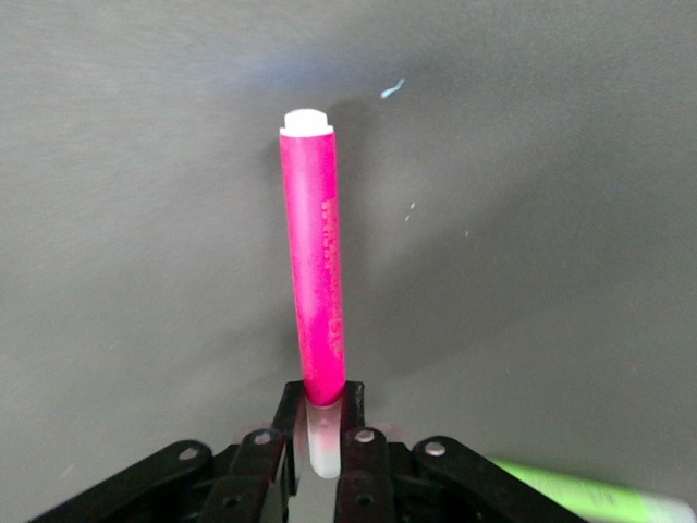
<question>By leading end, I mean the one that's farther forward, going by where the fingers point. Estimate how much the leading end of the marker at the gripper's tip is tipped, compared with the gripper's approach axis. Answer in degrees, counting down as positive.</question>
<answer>72</answer>
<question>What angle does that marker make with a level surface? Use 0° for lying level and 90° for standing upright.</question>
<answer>1°</answer>
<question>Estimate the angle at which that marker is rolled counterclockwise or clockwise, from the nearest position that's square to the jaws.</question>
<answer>0°</answer>
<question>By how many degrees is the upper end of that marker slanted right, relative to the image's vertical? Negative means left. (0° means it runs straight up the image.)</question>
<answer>-3</answer>
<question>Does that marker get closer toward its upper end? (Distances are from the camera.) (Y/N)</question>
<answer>Y</answer>
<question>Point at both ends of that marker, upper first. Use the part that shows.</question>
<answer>x=307, y=109 and x=328, y=477</answer>
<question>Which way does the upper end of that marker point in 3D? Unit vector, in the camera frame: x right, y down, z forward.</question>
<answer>x=-0.02, y=-0.92, z=-0.38</answer>
